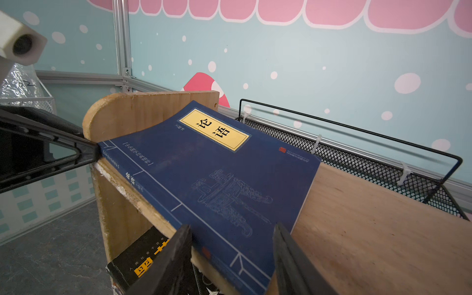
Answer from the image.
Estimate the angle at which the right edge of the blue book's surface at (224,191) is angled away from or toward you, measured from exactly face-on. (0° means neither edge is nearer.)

Away by 5°

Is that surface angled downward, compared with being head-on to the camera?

No

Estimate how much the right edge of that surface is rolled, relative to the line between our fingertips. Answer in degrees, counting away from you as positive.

5

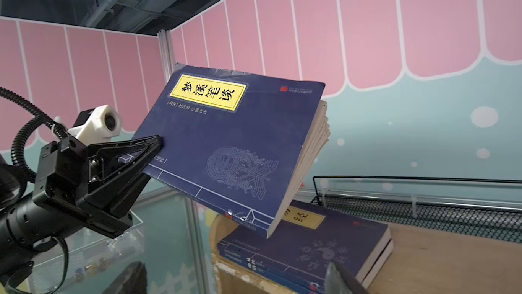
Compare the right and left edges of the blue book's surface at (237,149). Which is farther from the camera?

Left

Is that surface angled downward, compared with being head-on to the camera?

No

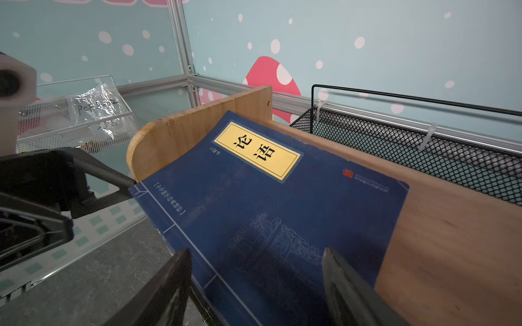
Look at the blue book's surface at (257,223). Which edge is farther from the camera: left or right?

Left

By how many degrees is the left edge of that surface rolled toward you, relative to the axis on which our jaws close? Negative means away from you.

-8

